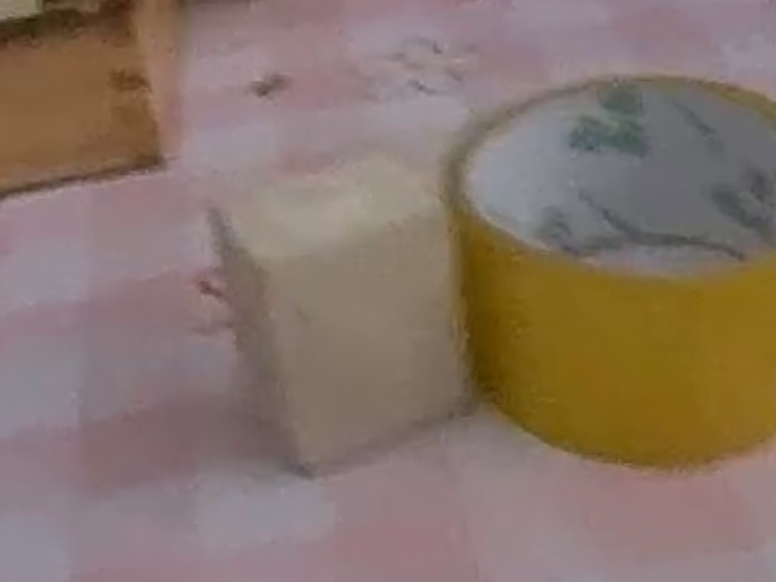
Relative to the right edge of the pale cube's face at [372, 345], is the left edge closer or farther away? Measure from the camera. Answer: Closer.
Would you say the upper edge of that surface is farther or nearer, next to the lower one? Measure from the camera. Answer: Nearer.
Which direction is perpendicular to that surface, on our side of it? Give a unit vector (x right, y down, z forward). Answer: (0.40, 0.45, -0.80)
